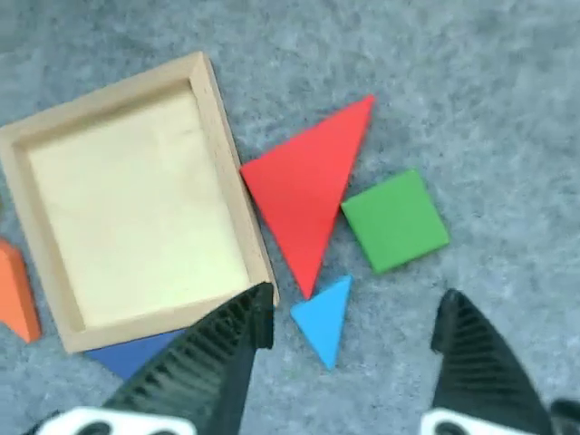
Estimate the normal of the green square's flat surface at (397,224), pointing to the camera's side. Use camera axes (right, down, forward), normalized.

(-0.22, 0.10, -0.97)

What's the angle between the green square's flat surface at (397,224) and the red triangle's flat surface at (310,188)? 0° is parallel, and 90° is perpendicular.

1 degree

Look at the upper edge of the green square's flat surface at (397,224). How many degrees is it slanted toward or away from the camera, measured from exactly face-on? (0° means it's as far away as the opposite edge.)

7 degrees toward

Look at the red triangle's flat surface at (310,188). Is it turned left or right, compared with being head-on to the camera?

Left

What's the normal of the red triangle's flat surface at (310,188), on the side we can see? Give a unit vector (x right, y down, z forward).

(-0.24, 0.11, -0.96)

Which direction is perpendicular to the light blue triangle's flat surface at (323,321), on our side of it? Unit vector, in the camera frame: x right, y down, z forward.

(-0.25, 0.15, -0.96)

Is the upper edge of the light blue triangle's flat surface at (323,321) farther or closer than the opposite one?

Closer

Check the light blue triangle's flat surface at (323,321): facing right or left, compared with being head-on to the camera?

Left

